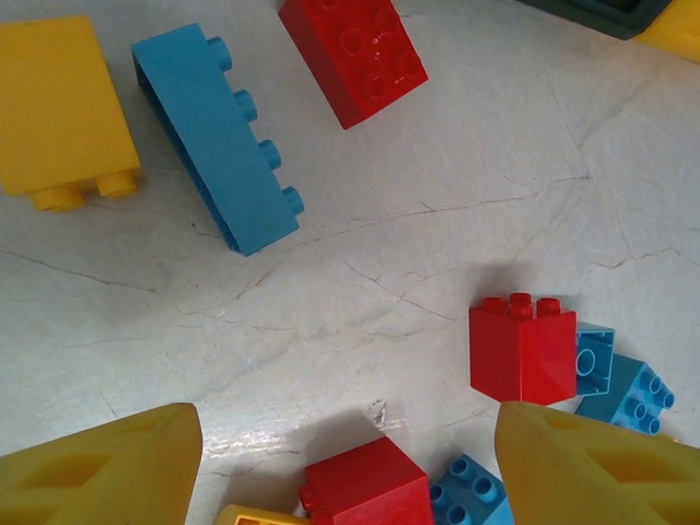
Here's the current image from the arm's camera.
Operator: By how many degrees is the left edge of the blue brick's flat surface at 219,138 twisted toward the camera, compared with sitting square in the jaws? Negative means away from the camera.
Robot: 22
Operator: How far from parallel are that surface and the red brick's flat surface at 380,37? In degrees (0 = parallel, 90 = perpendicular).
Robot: 1°
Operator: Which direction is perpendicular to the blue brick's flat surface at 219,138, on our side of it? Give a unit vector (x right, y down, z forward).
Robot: x=0.38, y=0.09, z=-0.92
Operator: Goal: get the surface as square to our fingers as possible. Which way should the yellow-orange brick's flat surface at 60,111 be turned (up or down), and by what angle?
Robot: turn it 20° down
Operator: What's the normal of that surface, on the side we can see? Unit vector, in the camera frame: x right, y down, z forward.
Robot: x=0.40, y=0.08, z=-0.91
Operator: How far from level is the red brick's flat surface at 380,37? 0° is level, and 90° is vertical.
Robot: 2°
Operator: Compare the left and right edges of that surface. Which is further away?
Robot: right
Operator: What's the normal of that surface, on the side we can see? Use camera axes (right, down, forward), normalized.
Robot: x=0.39, y=0.11, z=-0.92
